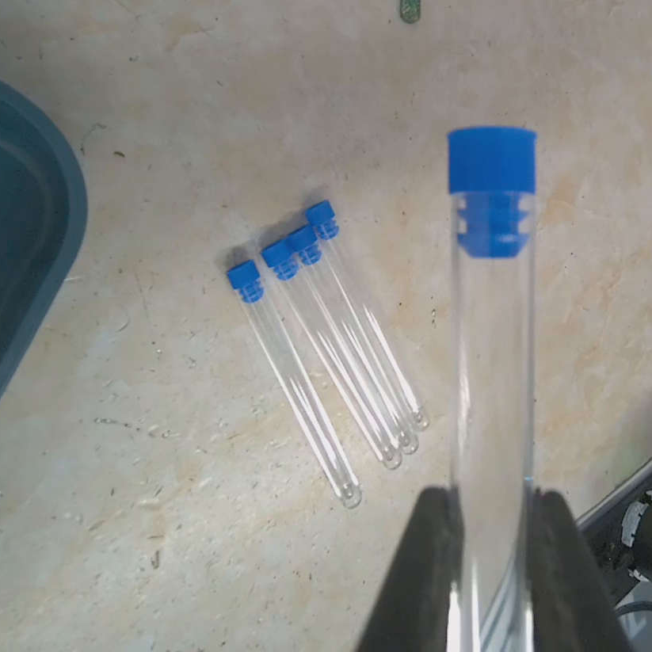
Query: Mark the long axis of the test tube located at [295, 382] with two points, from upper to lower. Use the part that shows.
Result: [237, 265] and [356, 505]
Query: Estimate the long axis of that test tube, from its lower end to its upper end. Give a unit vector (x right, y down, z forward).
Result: [-0.44, -0.85, -0.31]
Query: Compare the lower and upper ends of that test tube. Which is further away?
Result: The lower end
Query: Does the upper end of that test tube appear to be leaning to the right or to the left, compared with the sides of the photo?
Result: To the left
